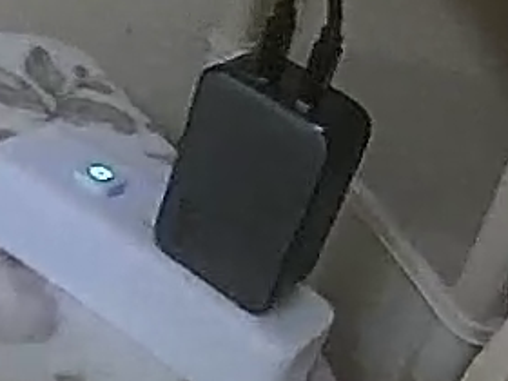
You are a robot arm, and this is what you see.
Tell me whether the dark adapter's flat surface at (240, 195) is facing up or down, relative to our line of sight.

down

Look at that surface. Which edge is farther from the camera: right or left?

left

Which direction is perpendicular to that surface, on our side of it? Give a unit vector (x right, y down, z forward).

x=-0.38, y=0.32, z=-0.87

